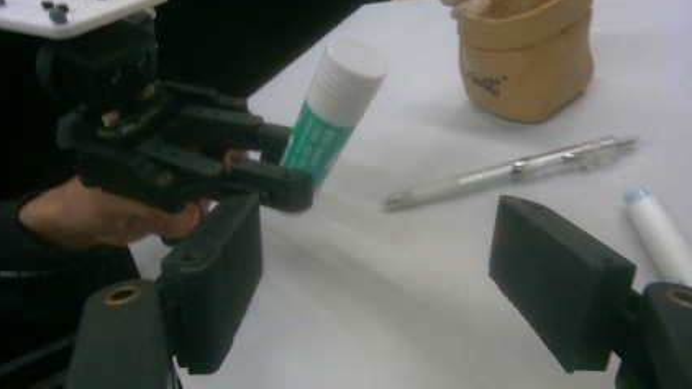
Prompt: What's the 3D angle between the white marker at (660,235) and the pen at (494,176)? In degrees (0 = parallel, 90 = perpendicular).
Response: 85°

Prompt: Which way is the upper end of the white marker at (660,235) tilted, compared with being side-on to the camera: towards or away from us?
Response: away

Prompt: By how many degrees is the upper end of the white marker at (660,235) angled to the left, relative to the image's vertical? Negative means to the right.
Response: 29

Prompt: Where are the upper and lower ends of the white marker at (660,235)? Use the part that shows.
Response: (635,189) and (688,285)

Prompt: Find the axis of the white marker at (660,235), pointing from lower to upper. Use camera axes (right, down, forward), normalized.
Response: [0.15, -0.73, 0.66]

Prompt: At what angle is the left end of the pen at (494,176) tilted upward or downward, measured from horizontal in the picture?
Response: 14° down

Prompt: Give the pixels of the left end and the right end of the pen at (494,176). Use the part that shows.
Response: (382,204) and (638,141)

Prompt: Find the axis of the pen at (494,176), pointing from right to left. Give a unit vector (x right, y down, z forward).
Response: [-0.91, 0.24, 0.35]

